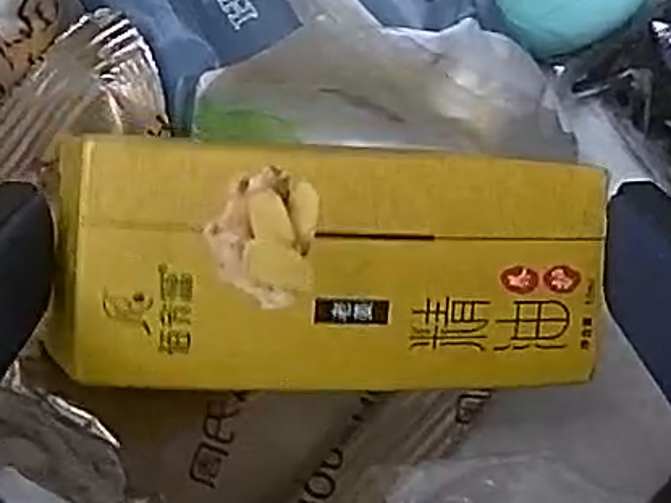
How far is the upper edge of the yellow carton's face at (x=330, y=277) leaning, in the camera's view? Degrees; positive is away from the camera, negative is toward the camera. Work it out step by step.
Normal (right, down, forward): x=0.21, y=-0.01, z=-0.98
Result: -1
